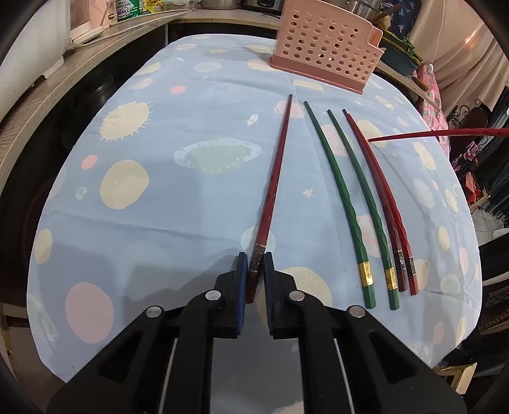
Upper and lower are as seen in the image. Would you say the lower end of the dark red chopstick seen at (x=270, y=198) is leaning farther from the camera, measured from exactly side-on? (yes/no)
no
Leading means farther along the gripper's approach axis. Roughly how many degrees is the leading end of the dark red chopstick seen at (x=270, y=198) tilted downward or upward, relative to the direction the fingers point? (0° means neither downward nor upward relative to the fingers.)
46 degrees up
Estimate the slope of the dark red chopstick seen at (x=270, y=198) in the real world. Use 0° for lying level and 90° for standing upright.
0 degrees
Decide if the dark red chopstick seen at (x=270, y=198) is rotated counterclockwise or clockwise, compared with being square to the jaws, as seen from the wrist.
CW
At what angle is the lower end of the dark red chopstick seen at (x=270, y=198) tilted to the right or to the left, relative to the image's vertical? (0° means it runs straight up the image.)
12 degrees left
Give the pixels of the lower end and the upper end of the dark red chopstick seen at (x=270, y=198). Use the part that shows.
(x=247, y=303) and (x=290, y=94)
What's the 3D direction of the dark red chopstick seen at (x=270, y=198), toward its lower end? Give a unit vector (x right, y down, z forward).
(-0.22, 0.86, -0.47)
